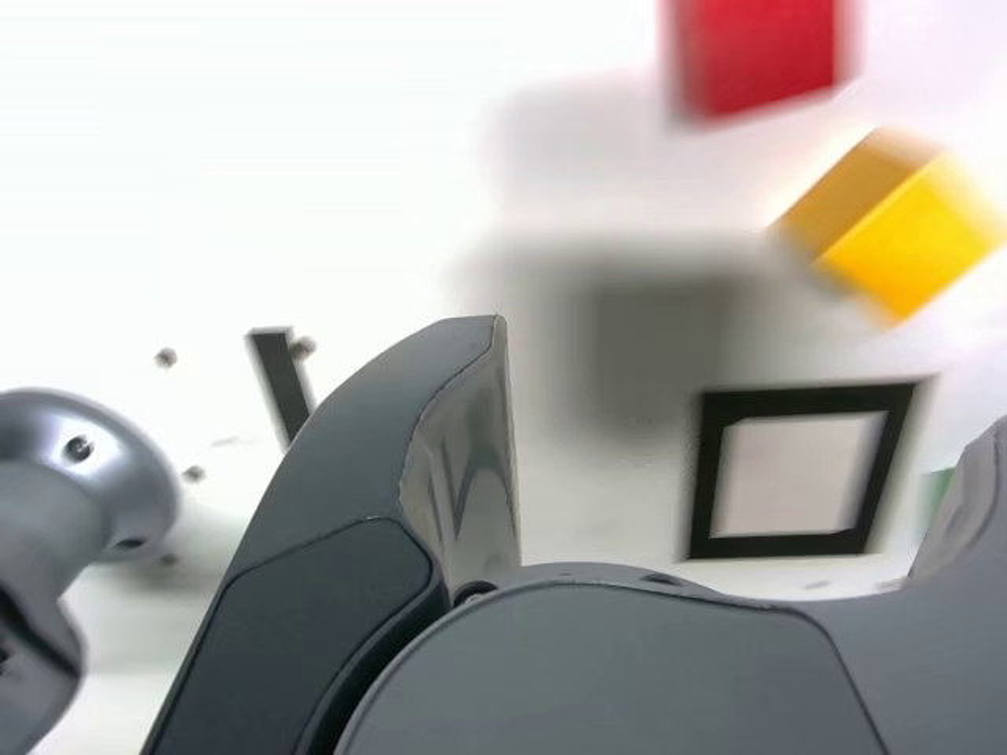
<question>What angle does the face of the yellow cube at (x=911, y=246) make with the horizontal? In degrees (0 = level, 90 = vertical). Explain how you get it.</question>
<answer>Normal (right, down, forward): x=-0.07, y=0.51, z=-0.86
Up: x=-0.04, y=0.51, z=-0.86
Result: 2°</answer>
